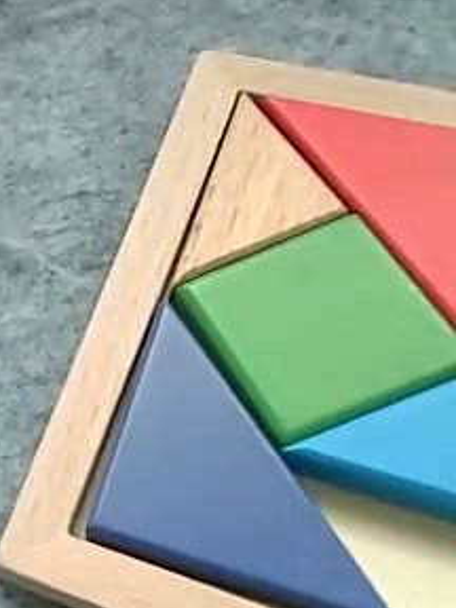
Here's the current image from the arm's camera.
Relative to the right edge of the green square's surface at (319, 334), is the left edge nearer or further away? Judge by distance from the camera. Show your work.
Normal (right, down, forward): (0.15, -0.51, -0.85)
Result: nearer

